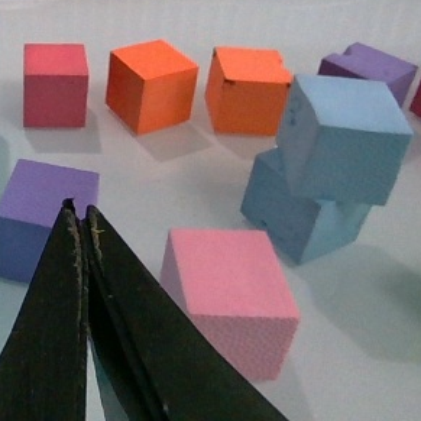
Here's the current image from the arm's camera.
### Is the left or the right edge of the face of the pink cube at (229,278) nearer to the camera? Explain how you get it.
Normal (right, down, forward): [0.17, -0.72, -0.67]
Result: the left edge

